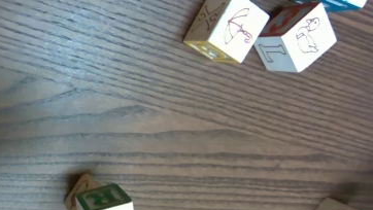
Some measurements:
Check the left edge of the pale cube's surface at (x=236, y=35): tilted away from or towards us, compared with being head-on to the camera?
towards
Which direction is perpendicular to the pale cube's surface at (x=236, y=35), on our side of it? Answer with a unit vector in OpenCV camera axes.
(0.50, 0.20, -0.84)
